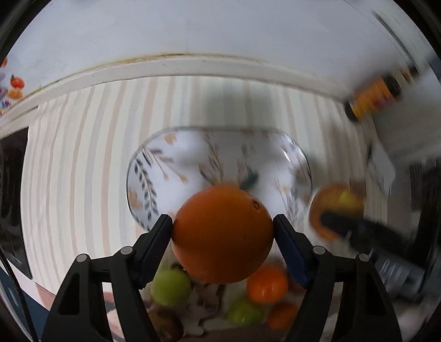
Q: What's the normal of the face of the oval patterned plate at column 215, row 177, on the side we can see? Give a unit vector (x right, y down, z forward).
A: (0.13, -0.15, -0.98)
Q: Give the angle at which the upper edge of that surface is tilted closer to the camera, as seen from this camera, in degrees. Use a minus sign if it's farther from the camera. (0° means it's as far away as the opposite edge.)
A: -7
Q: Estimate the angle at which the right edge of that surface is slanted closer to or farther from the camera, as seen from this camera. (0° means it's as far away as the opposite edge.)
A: Farther by 6 degrees.
